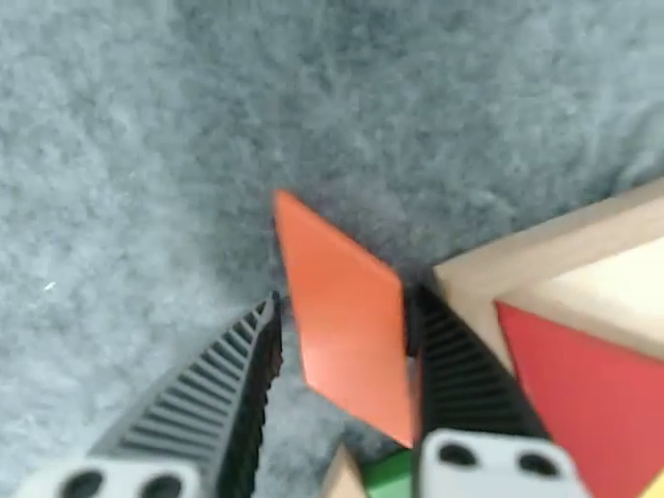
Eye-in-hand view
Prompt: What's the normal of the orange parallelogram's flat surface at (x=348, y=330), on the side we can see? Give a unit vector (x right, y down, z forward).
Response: (-0.06, 0.38, -0.92)

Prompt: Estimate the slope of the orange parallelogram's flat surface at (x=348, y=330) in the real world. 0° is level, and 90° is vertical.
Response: 4°

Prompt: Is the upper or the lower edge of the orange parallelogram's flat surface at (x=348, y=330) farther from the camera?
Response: Lower

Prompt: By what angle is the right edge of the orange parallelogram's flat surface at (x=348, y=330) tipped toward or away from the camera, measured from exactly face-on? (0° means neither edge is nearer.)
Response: 2° toward

